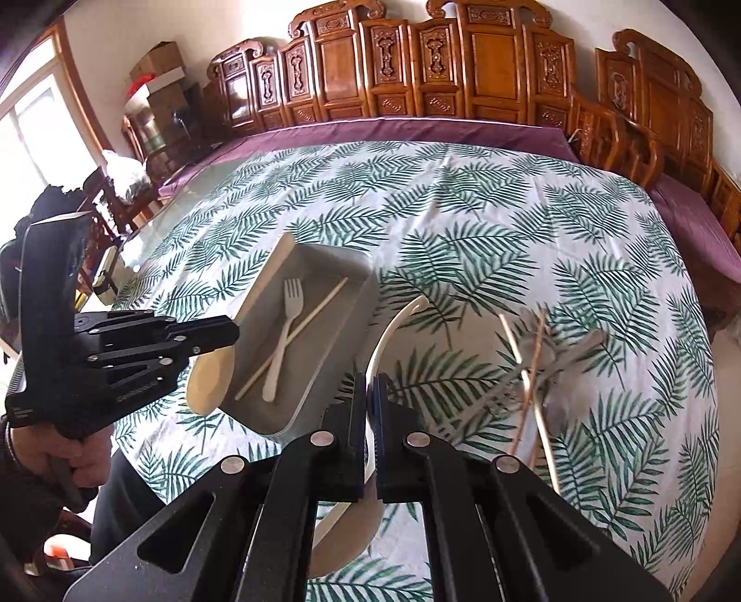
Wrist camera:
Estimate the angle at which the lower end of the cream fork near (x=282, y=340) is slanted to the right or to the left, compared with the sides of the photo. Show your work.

Ends: lower (x=266, y=401); upper (x=301, y=280)
Result: 16 degrees left

